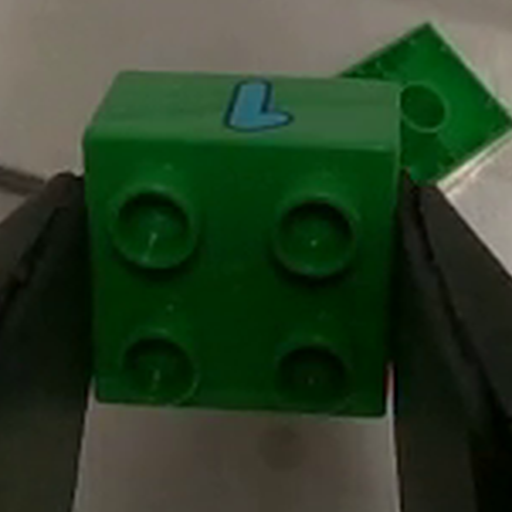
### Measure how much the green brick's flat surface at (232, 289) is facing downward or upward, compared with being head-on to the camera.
28° down

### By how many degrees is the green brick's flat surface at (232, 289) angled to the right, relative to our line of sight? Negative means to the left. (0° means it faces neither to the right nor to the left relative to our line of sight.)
-5

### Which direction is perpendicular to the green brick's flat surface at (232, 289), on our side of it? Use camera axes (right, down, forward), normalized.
[-0.06, 0.45, -0.89]

